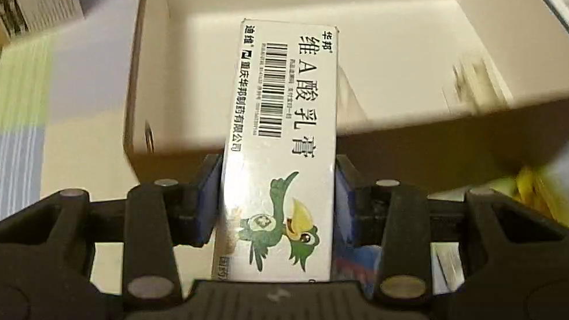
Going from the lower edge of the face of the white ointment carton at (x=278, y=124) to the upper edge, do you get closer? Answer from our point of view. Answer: No
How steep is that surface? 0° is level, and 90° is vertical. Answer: 9 degrees
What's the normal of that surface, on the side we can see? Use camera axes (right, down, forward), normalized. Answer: x=0.03, y=-0.35, z=-0.94
